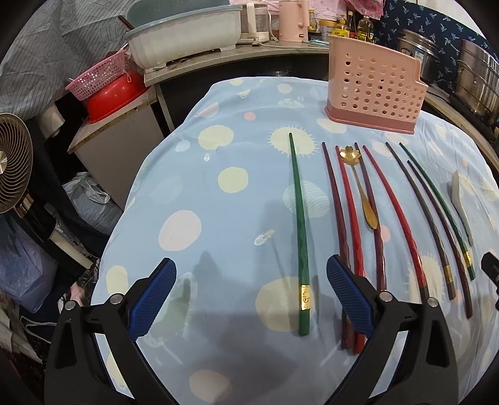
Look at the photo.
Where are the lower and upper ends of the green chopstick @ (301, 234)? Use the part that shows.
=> (303, 336) and (290, 133)
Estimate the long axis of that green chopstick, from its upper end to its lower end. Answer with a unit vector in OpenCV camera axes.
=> [-0.08, 0.80, -0.60]
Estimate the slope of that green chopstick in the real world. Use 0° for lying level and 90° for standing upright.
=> 1°
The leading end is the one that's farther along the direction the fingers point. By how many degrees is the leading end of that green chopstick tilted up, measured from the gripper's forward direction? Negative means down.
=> 38
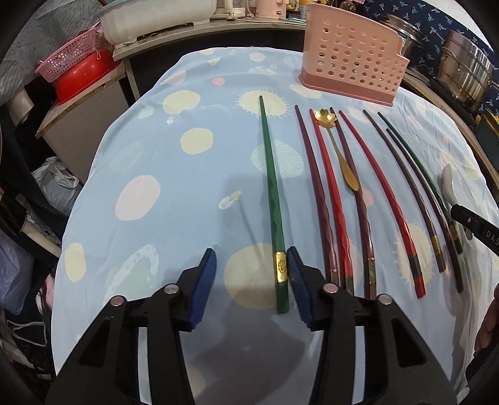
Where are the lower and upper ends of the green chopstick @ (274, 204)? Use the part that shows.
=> (283, 314) and (260, 95)
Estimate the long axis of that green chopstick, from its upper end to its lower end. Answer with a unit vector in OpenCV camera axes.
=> [0.02, 0.86, -0.52]
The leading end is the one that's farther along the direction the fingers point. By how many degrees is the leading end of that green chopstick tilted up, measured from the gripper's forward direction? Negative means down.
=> 44
